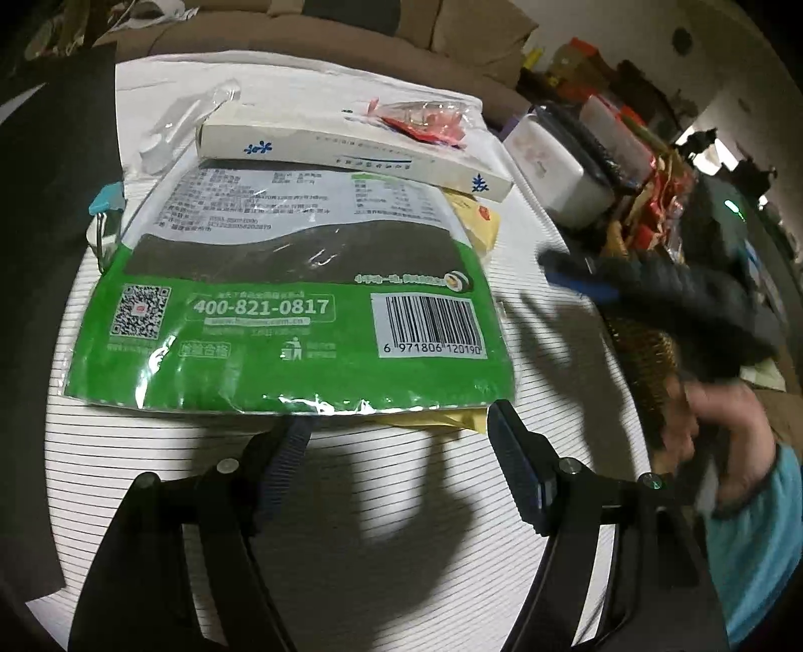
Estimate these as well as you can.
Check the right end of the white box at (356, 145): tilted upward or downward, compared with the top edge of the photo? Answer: Downward.
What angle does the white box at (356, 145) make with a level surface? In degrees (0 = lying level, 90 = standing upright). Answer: 4°.
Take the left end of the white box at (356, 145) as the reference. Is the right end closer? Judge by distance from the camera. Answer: No.
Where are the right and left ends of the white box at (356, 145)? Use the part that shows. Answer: (510, 190) and (197, 131)
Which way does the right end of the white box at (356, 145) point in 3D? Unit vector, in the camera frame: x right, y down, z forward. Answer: [0.93, 0.07, 0.36]
